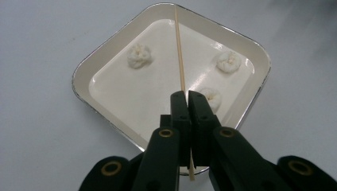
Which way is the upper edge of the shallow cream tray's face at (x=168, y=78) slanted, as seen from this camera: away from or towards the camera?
Away.
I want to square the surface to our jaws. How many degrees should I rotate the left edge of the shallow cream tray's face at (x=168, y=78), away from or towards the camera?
Turn it 1° towards the camera.
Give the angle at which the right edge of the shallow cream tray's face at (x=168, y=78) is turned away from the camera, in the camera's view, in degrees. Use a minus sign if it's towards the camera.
-1
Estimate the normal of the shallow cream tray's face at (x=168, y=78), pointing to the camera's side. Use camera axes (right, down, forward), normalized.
[-0.02, -0.45, -0.89]
